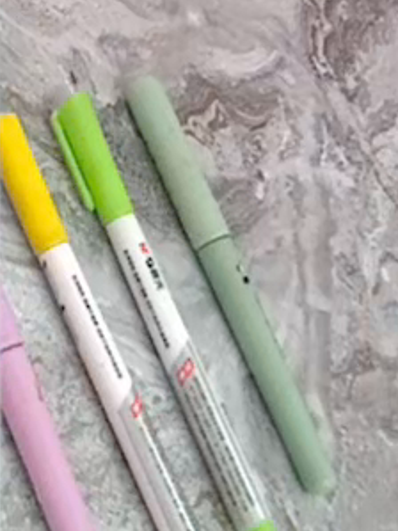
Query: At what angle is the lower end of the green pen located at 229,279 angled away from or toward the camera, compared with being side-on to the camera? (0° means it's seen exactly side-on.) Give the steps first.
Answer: Ends: lower 328,496; upper 136,76
Axis, upper to lower (right, down, forward): (0.42, 0.90, -0.11)
Result: toward by 5°
